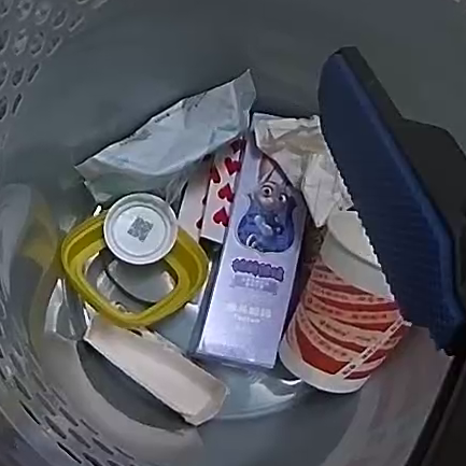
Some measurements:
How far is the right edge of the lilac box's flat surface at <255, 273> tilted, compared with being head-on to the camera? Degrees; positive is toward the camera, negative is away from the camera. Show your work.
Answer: Normal (right, down, forward): x=0.15, y=-0.22, z=-0.96
Result: -11
